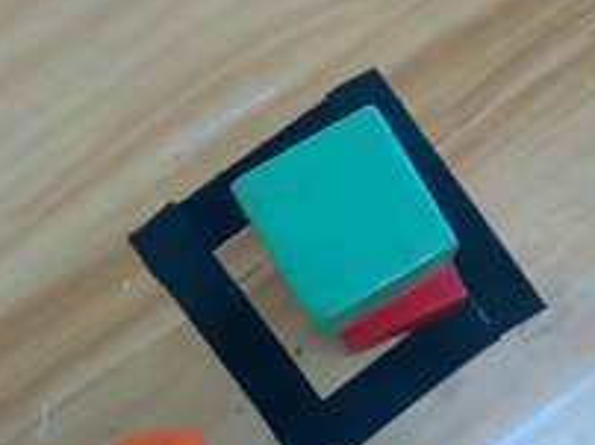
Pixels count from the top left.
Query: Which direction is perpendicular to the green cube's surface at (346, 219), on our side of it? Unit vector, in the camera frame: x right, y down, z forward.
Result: [-0.10, -0.15, -0.98]
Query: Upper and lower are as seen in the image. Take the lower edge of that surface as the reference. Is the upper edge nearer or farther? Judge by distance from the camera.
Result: Farther.
